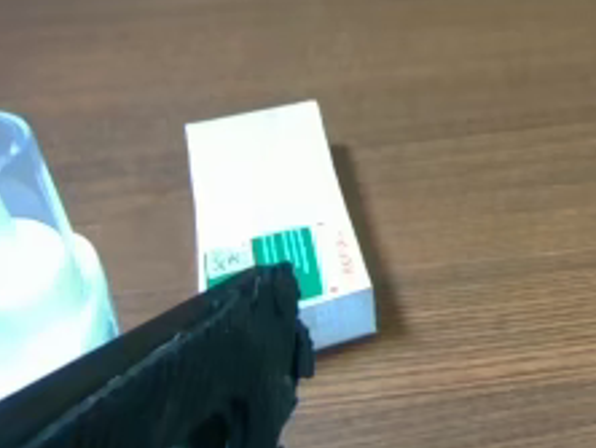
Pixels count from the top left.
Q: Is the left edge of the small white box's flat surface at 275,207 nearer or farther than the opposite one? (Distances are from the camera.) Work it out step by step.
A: Normal (right, down, forward): [-0.21, -0.74, -0.64]
Result: farther
